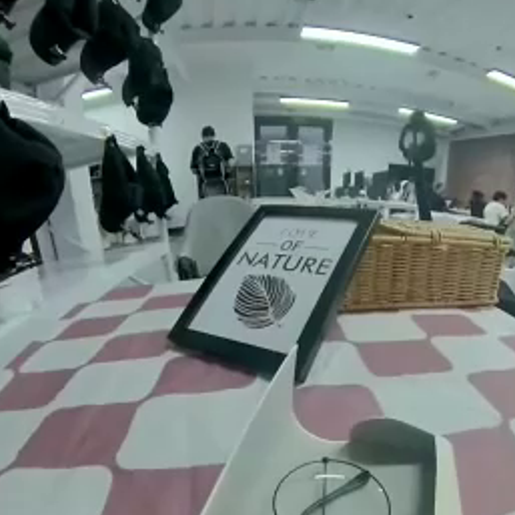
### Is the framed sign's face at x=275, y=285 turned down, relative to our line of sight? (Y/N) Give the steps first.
Normal (right, down, forward): [-0.36, -0.72, -0.59]
Result: N

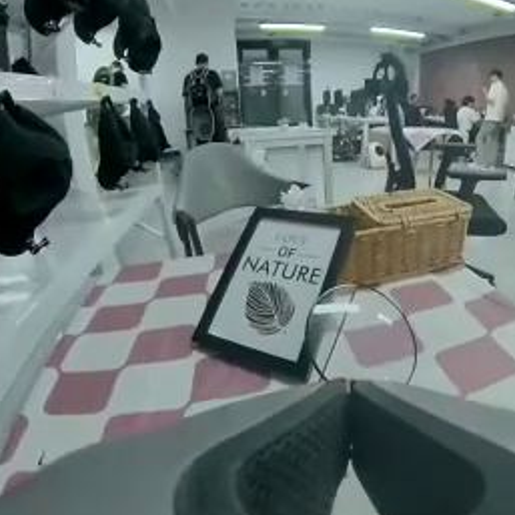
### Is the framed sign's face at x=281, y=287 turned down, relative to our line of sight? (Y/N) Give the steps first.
Normal (right, down, forward): [-0.40, -0.50, -0.77]
Result: N

